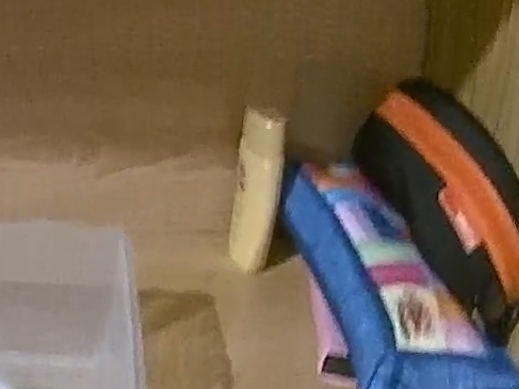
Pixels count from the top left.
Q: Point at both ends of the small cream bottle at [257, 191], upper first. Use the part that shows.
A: [264, 108] and [244, 274]
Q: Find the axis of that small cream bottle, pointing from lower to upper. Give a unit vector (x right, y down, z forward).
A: (0.14, -0.89, -0.44)
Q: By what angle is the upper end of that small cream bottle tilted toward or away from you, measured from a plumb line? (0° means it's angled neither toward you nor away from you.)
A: Toward by 1°.
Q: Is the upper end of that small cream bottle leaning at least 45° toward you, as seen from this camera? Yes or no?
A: No.
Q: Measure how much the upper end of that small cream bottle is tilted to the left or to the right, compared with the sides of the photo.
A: Right by 7°.
